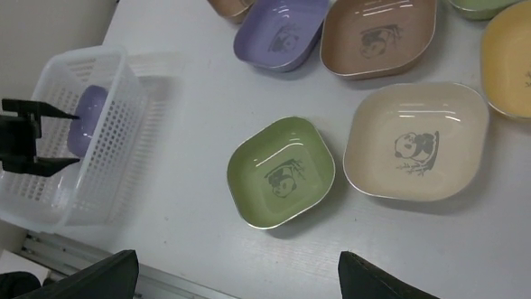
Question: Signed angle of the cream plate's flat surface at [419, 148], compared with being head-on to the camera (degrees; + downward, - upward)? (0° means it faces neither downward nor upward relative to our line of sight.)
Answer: -25

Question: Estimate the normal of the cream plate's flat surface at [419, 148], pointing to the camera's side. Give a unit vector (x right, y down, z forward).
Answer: x=-0.44, y=-0.41, z=-0.80

